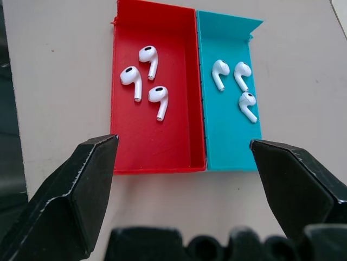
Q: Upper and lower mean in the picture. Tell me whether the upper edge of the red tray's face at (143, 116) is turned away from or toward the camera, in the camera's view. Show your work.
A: Normal (right, down, forward): (0.22, -0.26, -0.94)
Result: away from the camera
